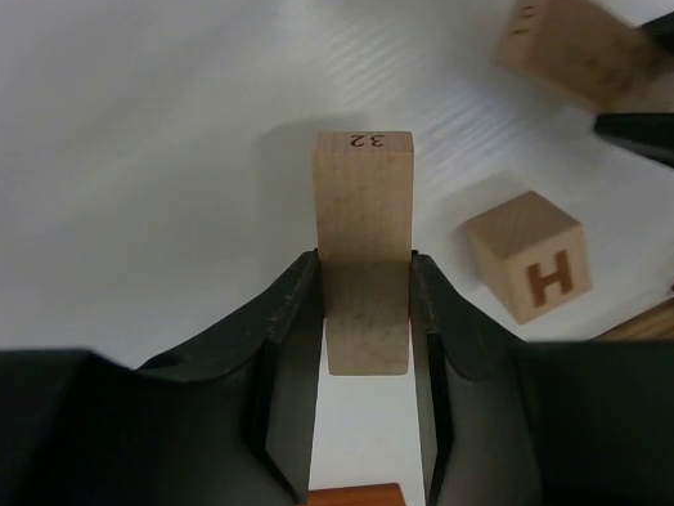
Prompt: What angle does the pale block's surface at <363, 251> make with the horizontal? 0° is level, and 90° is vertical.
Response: 15 degrees

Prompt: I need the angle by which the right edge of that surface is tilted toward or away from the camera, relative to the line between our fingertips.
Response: 2 degrees away

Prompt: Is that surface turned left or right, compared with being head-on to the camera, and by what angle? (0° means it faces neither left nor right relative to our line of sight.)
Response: 0 degrees

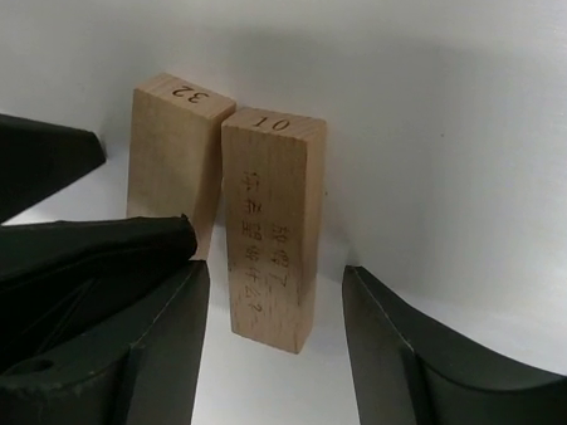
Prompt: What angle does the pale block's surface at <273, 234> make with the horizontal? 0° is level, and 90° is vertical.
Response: 0 degrees

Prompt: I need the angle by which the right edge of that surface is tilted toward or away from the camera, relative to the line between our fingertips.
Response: 23 degrees toward

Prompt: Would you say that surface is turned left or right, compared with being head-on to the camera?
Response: left

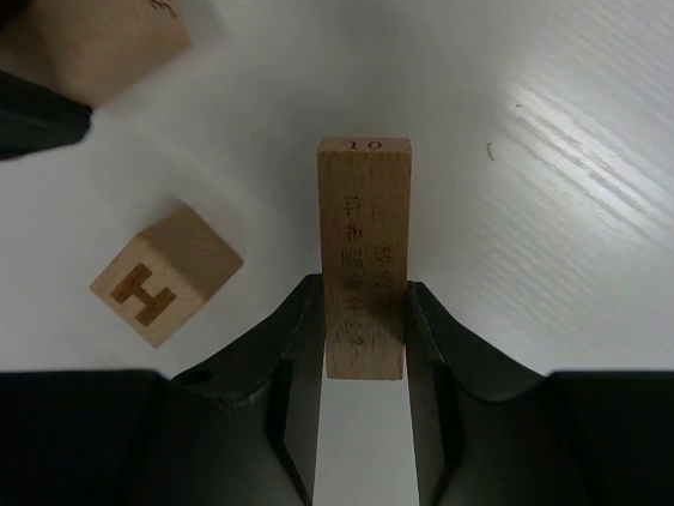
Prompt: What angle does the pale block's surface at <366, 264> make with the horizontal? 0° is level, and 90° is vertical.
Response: 4 degrees

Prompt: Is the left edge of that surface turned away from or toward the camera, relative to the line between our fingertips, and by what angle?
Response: 6 degrees away

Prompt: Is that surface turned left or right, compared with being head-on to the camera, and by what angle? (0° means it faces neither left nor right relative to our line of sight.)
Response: 7 degrees left

